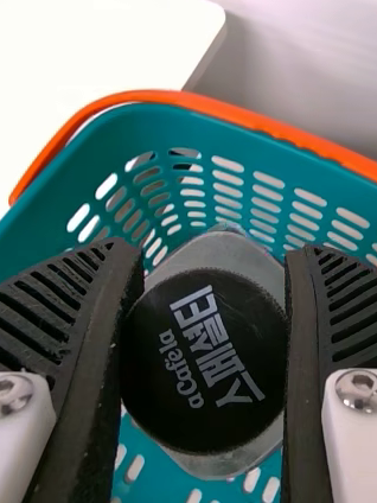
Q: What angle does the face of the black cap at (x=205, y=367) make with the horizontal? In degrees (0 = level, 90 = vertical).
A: 23°
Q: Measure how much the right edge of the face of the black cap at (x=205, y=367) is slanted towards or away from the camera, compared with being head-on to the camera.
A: Towards the camera by 5°
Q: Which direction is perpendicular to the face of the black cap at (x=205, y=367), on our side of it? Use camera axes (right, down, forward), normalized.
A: (-0.12, 0.02, -0.99)
